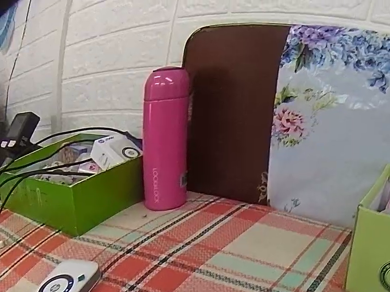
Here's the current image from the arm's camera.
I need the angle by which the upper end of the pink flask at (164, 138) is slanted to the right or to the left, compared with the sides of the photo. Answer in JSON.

{"direction": "right", "degrees": 2}

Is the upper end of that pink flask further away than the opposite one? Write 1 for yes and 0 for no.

0

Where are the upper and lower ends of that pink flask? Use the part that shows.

(169, 66) and (165, 210)

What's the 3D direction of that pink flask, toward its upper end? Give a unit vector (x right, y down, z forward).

[-0.01, -0.98, -0.17]

